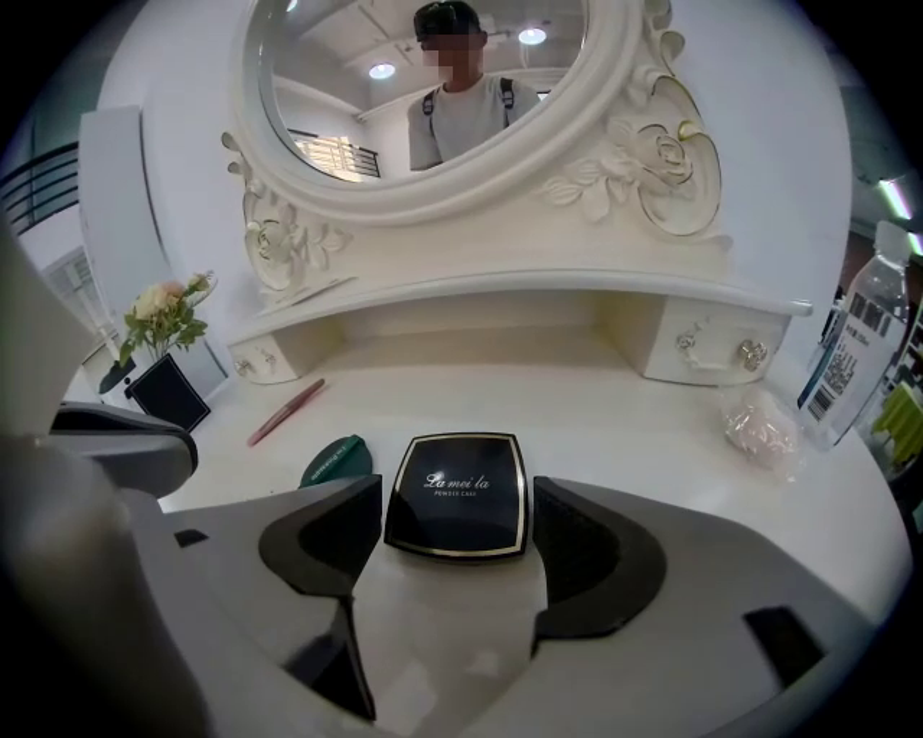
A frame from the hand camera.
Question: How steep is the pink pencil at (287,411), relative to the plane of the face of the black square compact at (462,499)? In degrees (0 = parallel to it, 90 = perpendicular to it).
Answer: 2°

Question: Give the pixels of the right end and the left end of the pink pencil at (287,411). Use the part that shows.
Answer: (325,380) and (248,445)

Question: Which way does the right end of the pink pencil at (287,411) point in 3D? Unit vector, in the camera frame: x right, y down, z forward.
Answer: x=0.56, y=-0.59, z=0.58

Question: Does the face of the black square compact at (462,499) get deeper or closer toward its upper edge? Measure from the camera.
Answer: deeper

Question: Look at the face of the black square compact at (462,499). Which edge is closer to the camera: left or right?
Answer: the right edge

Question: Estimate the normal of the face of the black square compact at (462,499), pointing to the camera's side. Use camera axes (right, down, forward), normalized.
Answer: x=-0.17, y=-0.79, z=-0.58

